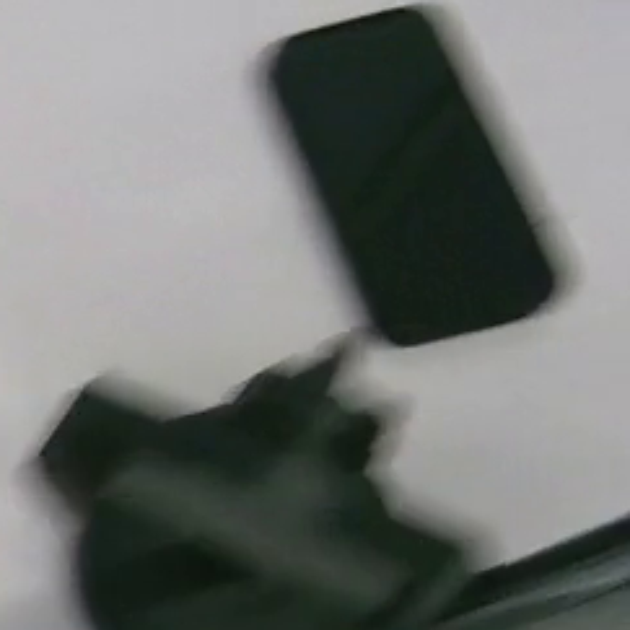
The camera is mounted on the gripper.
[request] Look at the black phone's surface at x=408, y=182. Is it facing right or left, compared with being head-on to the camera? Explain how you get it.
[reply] Normal (right, down, forward): x=0.31, y=-0.50, z=-0.81
Result: Right
